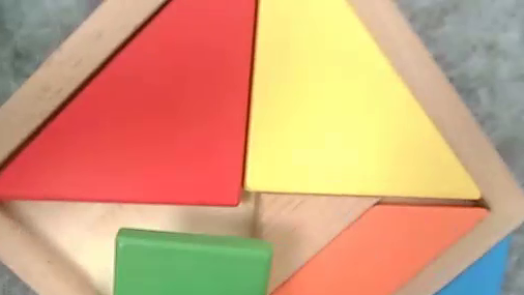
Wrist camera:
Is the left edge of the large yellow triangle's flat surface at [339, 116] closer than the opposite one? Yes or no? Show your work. Normal (right, down, forward): [0.20, 0.05, -0.98]
Result: yes
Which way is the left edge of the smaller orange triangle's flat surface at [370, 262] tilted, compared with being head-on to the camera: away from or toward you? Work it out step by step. Normal (right, down, forward): [0.22, 0.06, -0.97]
Result: toward
